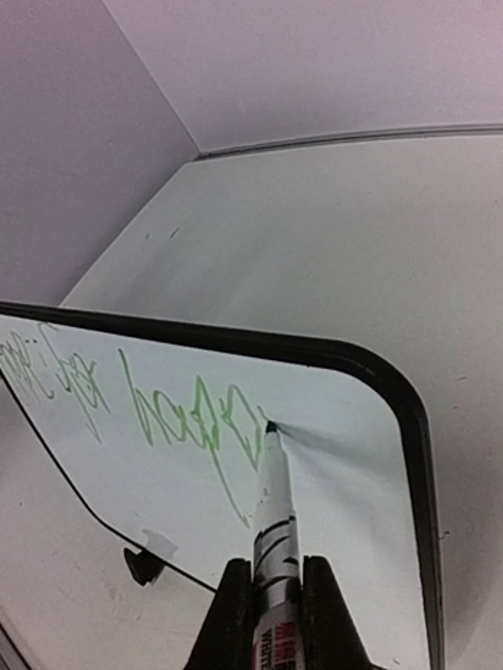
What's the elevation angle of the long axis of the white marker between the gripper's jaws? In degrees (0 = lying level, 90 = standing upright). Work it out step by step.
Ends: upper x=275, y=422; lower x=278, y=669
Axis, lower to upper (right, down, forward): x=0.04, y=-0.31, z=0.95
Up: x=-0.47, y=-0.62, z=-0.63
Result: 26 deg
